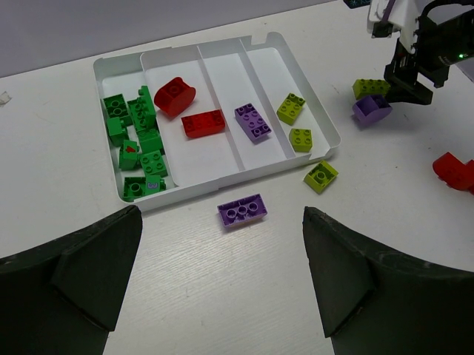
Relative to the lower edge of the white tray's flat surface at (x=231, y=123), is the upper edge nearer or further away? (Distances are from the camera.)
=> Further away.
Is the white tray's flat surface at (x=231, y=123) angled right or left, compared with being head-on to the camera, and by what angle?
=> 5 degrees right.
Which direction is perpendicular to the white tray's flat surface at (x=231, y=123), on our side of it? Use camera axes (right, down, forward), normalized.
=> x=0.09, y=-0.43, z=-0.90
